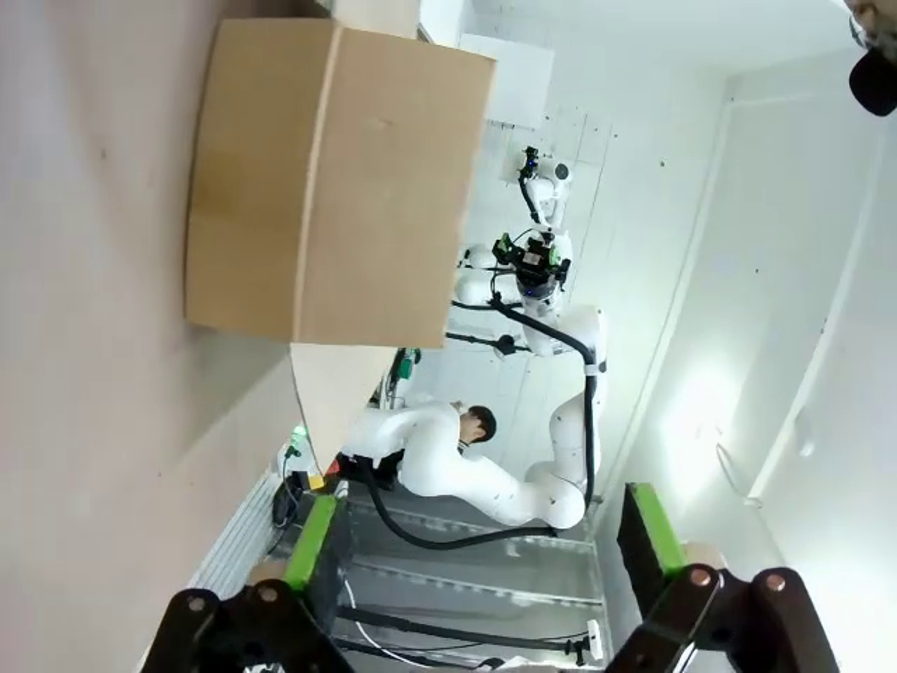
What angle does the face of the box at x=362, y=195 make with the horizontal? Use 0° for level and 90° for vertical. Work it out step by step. Normal (right, down, forward): (0.18, 0.35, -0.92)
Up: (0.98, 0.20, -0.05)
Result: 73 degrees
